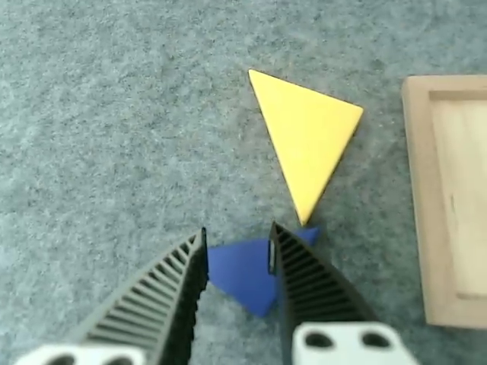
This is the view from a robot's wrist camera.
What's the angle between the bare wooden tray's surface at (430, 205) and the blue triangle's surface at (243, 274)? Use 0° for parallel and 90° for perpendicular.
8 degrees
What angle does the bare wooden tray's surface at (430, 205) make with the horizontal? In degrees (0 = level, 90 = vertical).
9 degrees
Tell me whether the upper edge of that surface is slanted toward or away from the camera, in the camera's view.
away
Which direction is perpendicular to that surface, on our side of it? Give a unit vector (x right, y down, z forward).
x=0.00, y=-0.28, z=-0.96
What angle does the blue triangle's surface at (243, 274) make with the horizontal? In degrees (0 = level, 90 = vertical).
1 degree
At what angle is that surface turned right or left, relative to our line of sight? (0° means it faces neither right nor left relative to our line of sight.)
7 degrees left
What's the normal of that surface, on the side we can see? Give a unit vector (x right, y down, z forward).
x=-0.12, y=-0.32, z=-0.94
